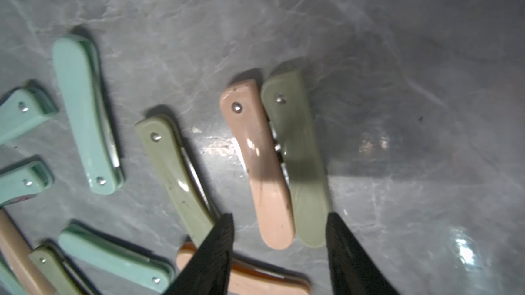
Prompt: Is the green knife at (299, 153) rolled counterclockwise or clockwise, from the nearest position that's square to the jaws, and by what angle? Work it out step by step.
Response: Ends: upper (280, 74); lower (321, 246)
Axis, lower to upper (right, down, forward): [-0.27, -0.89, -0.38]
Fingers: [0.05, -0.60, 0.80]
Result: CCW by 15 deg.

